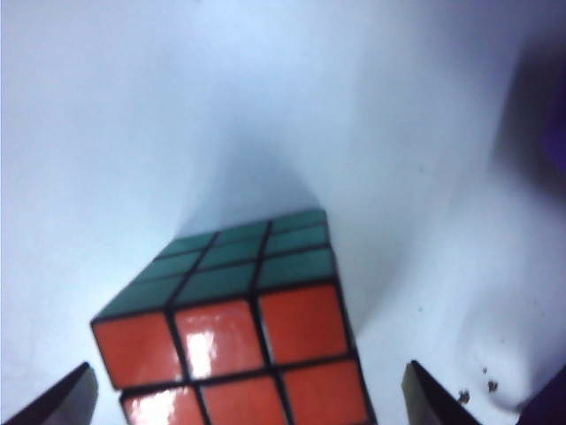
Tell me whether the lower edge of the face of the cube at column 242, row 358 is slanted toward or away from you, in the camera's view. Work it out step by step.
Normal (right, down, forward): [-0.05, 0.26, -0.96]
Result: Away
